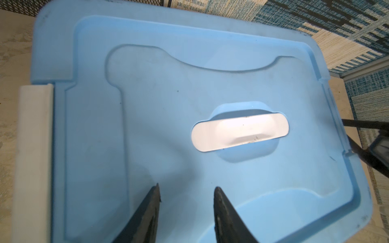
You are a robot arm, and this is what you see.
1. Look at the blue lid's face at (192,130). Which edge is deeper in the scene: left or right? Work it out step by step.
Normal (right, down, forward): [0.35, -0.19, -0.92]
Result: the right edge
